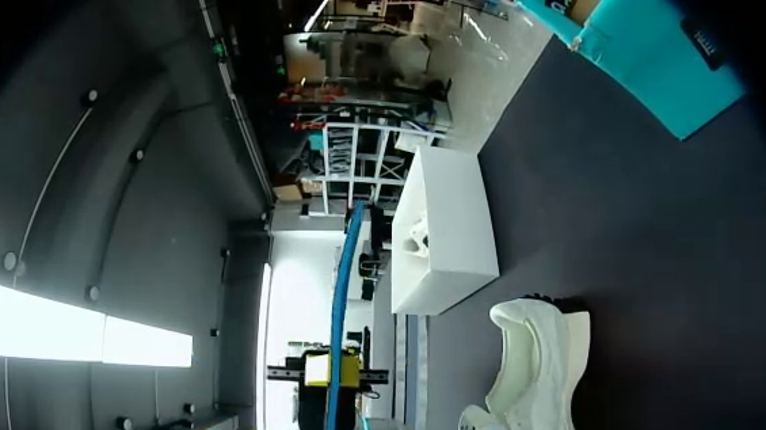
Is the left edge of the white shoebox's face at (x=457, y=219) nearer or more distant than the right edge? nearer
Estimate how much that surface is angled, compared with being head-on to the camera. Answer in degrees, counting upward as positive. 33
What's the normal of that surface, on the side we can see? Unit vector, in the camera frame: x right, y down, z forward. (0.19, -0.52, -0.83)
